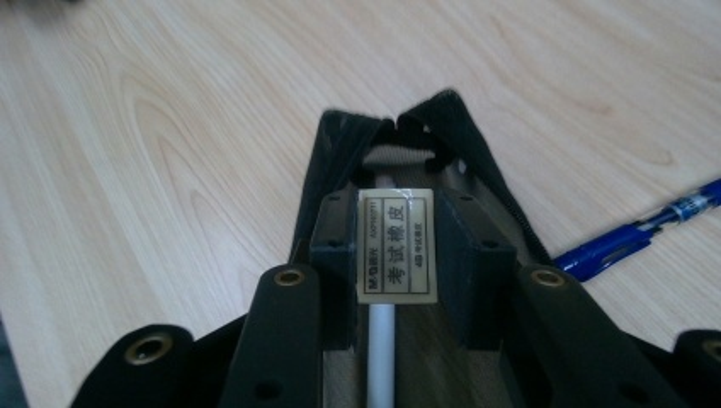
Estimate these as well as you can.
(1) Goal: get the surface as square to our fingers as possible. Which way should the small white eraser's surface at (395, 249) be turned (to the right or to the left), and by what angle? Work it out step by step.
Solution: Normal (right, down, forward): (0.00, -0.34, -0.94)
Fingers: (-0.01, -0.31, 0.95)
Result: turn it 1 degree right
